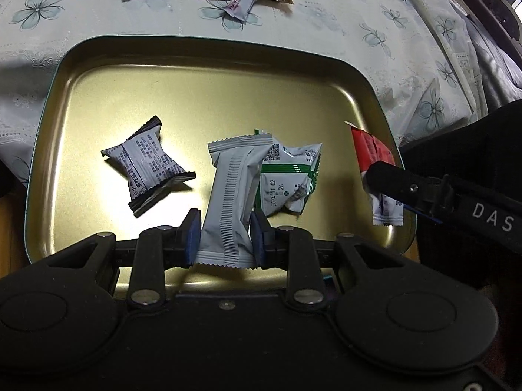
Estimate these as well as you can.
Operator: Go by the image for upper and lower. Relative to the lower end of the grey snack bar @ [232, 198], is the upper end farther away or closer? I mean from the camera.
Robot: farther away
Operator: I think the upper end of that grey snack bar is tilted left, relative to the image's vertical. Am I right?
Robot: no
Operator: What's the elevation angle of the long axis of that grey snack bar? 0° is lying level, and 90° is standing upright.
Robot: 3°
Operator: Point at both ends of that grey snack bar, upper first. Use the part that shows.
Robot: [243, 128] and [221, 267]
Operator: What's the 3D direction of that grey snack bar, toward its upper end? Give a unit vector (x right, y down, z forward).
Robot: x=0.11, y=-0.95, z=0.29
